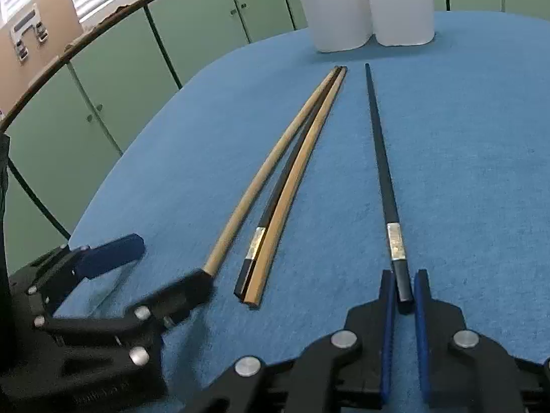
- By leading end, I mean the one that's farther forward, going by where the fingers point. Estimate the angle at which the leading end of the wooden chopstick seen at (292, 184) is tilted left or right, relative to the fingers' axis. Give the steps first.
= Ends: upper (346, 67); lower (251, 306)
Axis, lower to upper (right, down, forward): x=0.32, y=-0.77, z=0.55
Fingers: x=0.39, y=-0.26, z=0.88
Result: 5° right
